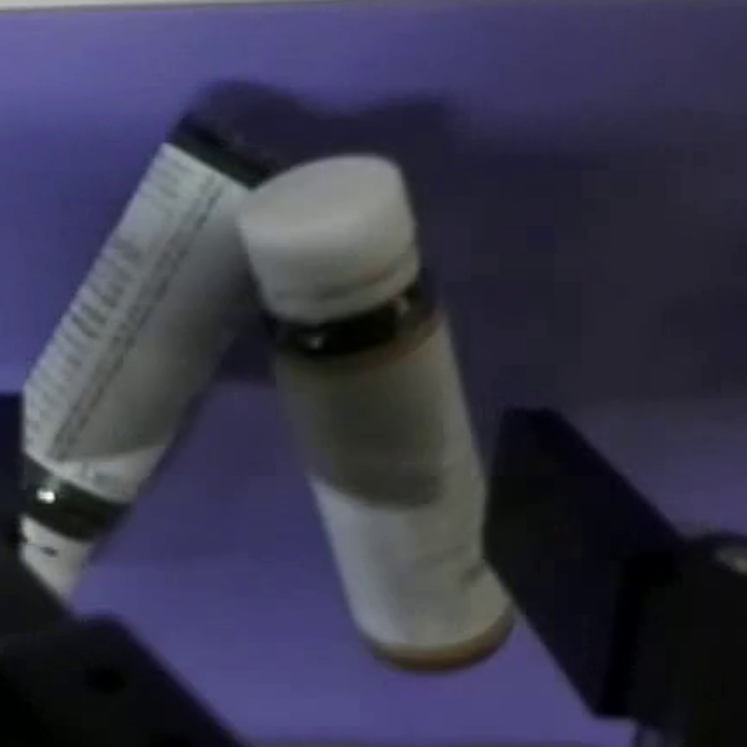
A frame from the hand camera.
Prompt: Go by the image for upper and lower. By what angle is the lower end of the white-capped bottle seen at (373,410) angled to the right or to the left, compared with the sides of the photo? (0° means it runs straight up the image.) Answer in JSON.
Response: {"direction": "right", "degrees": 13}

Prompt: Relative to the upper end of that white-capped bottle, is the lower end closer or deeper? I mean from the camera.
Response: deeper

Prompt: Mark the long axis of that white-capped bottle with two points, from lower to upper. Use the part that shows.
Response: (432,671) and (318,160)

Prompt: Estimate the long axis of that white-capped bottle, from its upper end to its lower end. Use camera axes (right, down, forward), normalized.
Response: [0.19, 0.90, 0.39]

